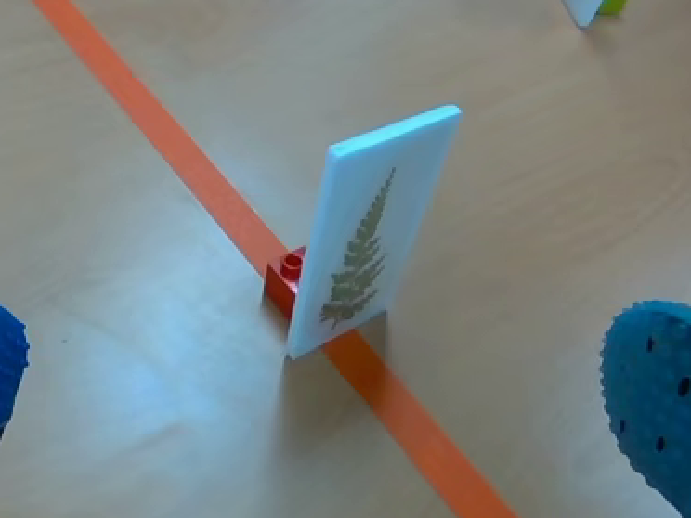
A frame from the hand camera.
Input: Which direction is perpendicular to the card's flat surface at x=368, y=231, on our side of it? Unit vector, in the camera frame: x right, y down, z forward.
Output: x=0.61, y=0.66, z=-0.44
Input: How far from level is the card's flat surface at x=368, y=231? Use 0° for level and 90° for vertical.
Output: 84°
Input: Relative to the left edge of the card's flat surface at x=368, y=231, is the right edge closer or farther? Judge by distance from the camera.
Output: Farther
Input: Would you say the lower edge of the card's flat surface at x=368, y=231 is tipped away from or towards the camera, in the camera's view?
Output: Away
